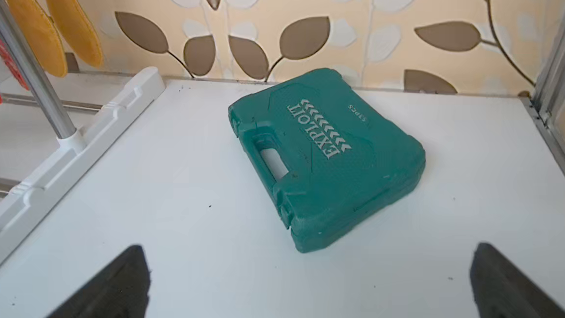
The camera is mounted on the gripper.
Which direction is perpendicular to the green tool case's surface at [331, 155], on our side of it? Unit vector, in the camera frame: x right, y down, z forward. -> (-0.11, -0.69, -0.72)
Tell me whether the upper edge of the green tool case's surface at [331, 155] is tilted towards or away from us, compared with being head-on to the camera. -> away
